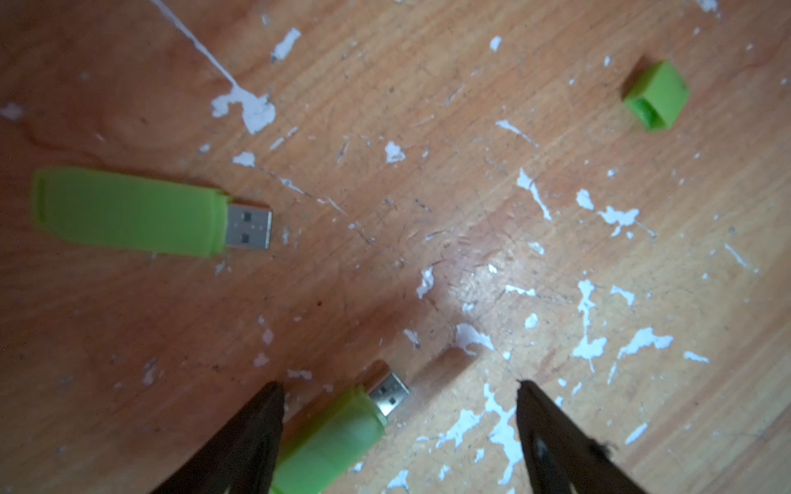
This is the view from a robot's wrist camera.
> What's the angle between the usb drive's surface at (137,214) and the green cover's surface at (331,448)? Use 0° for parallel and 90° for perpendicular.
4°
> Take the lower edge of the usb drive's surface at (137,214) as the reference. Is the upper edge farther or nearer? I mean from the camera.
Nearer
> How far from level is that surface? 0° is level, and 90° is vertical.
2°
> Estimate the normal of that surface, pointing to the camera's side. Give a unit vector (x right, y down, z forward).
[0.19, 0.21, -0.96]
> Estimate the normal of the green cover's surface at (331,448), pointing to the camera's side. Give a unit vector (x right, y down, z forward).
[0.17, 0.14, -0.97]
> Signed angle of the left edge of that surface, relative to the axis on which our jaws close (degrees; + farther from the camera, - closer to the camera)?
-11
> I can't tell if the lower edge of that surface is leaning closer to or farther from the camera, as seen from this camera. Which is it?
Farther from the camera
